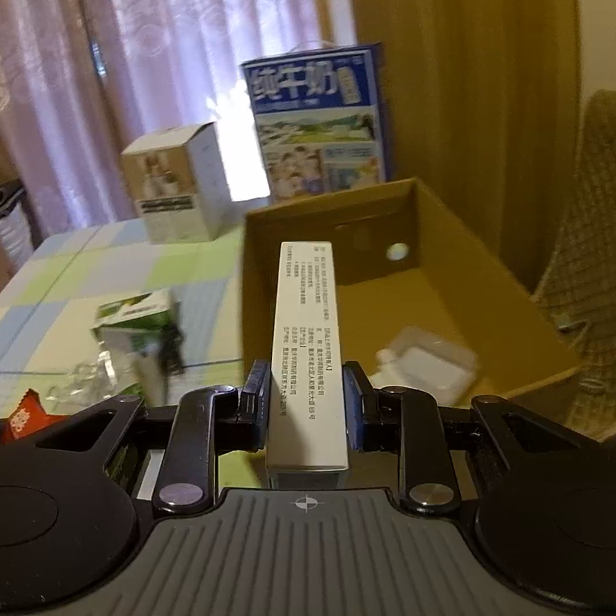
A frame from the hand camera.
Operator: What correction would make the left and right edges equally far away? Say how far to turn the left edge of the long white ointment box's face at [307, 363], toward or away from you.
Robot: Turn it toward me by 5°.
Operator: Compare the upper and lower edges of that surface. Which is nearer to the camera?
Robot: Lower.
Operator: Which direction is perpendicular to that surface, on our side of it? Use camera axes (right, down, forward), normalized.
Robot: x=-0.06, y=-0.78, z=-0.62
